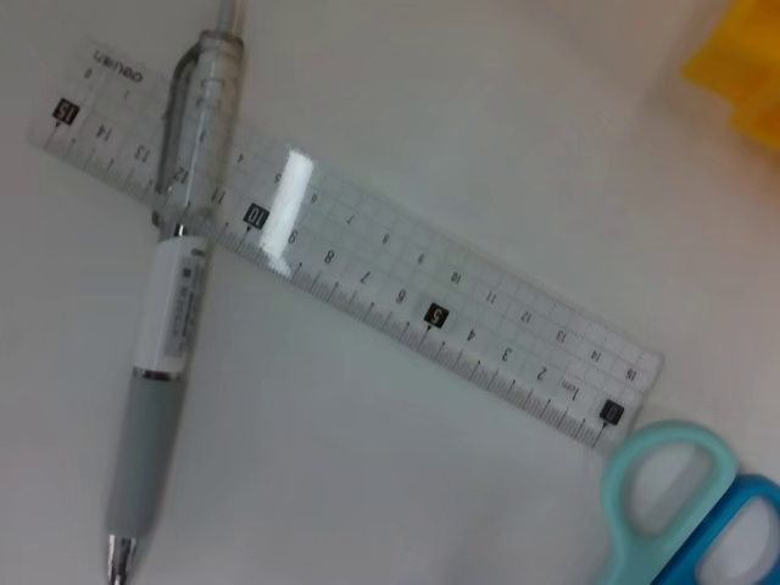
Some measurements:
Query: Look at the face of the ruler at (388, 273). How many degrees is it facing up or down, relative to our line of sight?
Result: 3 deg up.
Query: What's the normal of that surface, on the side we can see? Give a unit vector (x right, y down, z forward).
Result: [-0.02, -0.03, -1.00]
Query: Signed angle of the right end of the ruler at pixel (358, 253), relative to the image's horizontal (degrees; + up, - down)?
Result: -30
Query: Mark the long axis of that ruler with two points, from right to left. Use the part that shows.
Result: (638, 414) and (56, 79)
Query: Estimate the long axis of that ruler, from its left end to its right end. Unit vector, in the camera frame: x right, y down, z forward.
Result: [0.87, 0.50, -0.03]
